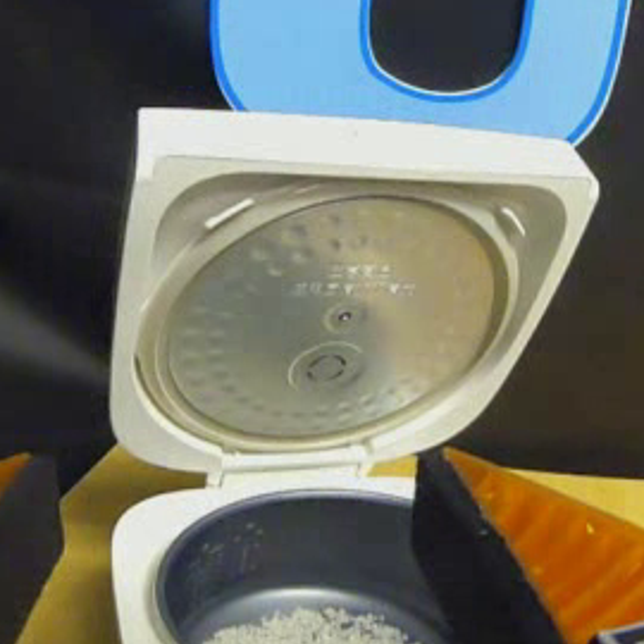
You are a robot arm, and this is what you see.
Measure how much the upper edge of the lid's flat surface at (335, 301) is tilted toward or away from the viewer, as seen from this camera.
Toward the viewer by 44°.

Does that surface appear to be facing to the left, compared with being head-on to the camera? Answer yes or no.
No.

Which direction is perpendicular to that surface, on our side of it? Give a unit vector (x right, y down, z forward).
(0.26, 0.68, -0.68)

